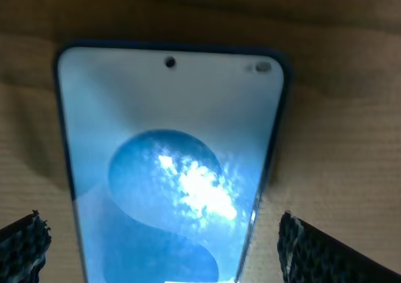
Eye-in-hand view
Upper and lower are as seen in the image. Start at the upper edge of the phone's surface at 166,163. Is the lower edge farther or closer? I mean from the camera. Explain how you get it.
Normal (right, down, forward): x=0.09, y=0.40, z=-0.91
Result: Farther
